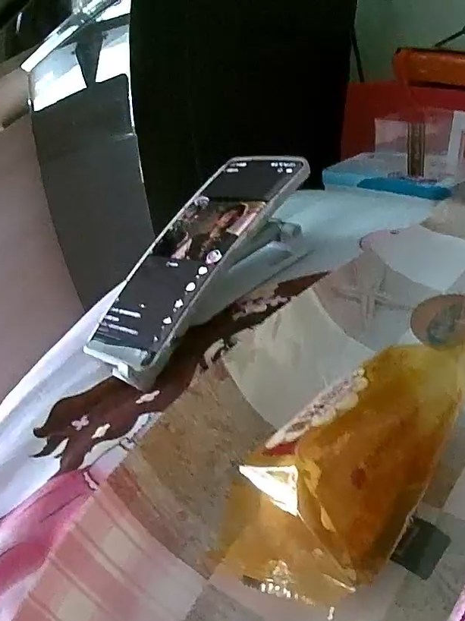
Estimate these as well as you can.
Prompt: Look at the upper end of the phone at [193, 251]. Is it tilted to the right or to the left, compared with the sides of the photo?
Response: right

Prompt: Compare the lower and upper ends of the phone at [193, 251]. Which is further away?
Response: upper

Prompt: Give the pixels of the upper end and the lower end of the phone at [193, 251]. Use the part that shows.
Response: [292, 148] and [112, 369]

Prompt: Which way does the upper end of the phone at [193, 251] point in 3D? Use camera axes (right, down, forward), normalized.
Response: [0.54, -0.78, 0.31]

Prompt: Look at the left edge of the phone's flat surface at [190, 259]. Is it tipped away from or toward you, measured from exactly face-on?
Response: away

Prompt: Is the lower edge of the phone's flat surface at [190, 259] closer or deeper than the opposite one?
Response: closer

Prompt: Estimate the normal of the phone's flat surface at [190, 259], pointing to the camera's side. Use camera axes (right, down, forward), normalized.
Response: [-0.45, -0.58, -0.69]

